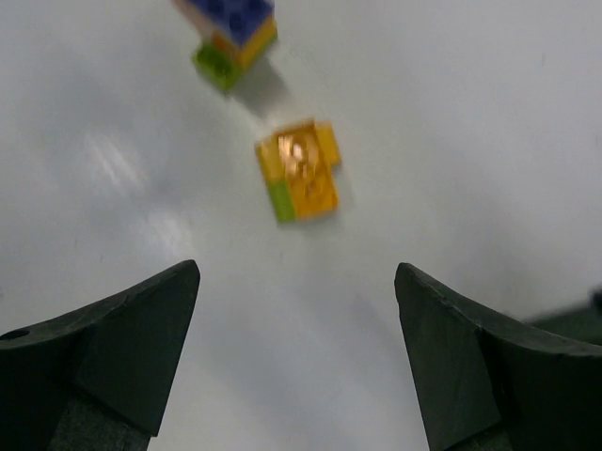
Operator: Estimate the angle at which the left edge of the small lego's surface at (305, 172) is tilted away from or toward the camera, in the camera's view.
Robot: 1 degree toward the camera
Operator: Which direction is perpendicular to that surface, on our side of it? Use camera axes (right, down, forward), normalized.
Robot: x=0.01, y=0.01, z=-1.00
